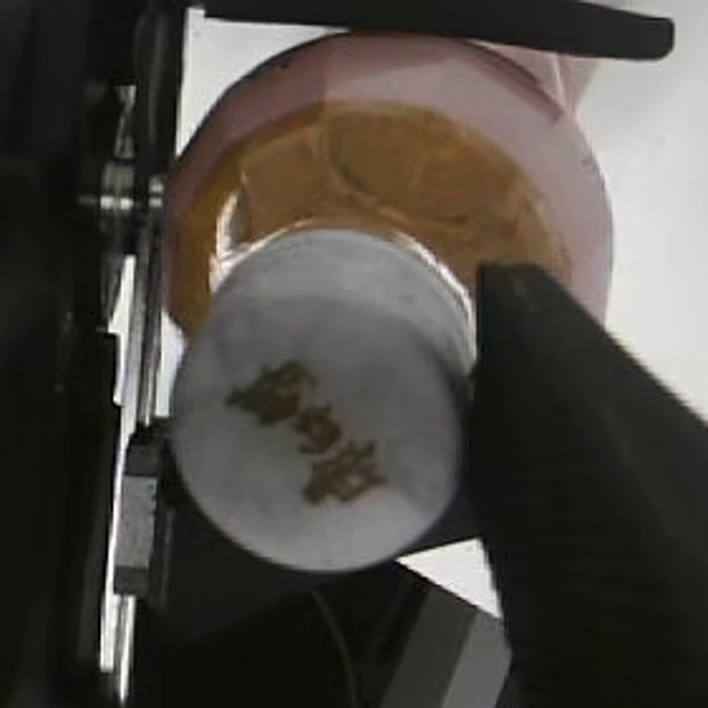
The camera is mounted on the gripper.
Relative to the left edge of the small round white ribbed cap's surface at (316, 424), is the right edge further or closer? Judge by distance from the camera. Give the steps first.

Normal (right, down, forward): (-0.22, 0.38, -0.90)
Result: Closer.

